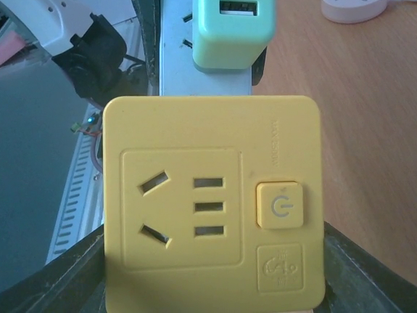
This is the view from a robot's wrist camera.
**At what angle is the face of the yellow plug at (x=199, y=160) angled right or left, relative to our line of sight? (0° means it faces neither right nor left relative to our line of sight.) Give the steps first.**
Normal (right, down, forward): x=0.08, y=0.02, z=-1.00
Result: right by 3 degrees

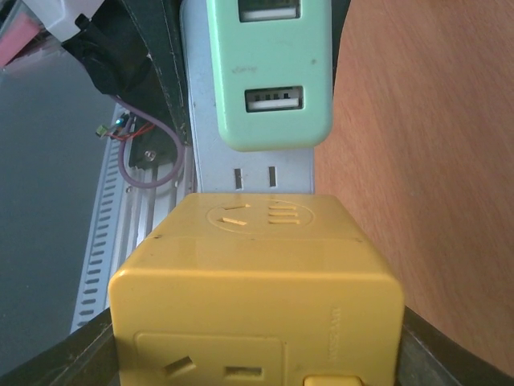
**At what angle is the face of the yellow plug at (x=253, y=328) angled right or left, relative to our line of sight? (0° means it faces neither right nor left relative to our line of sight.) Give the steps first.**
Normal (right, down, forward): x=-0.02, y=0.25, z=-0.97
Result: left by 3 degrees

